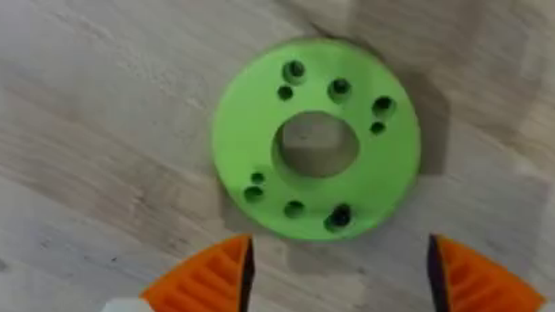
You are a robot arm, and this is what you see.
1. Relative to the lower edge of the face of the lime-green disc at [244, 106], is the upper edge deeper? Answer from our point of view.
nope
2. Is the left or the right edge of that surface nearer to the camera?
the right edge
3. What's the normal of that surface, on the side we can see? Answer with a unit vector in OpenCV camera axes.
(-0.12, 0.35, -0.93)
